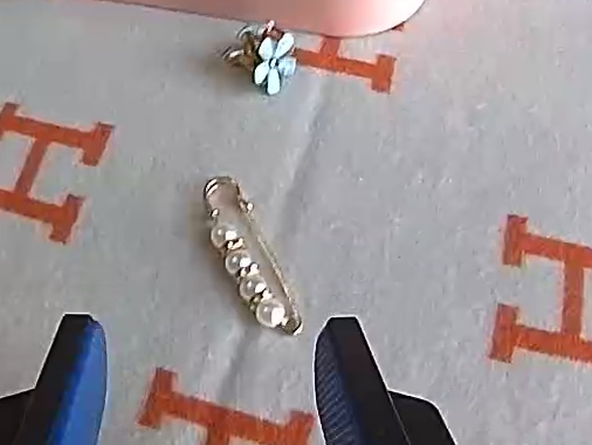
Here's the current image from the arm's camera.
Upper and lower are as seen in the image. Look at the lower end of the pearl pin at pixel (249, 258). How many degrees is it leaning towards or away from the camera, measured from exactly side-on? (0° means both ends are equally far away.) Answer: Towards by 27°
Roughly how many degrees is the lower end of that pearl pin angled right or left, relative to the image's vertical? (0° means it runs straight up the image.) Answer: Right by 25°
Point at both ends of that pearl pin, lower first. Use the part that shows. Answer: (286, 339) and (212, 178)
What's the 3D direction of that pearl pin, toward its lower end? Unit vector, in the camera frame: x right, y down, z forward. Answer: (0.41, 0.79, -0.46)
